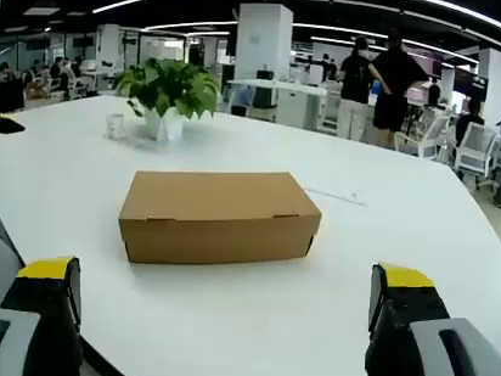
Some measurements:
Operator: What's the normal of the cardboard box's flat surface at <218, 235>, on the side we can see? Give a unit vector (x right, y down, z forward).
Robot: (0.22, 0.49, -0.84)
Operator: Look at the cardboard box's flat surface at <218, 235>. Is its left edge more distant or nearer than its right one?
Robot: nearer
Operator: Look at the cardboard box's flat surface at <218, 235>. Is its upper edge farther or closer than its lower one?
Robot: closer
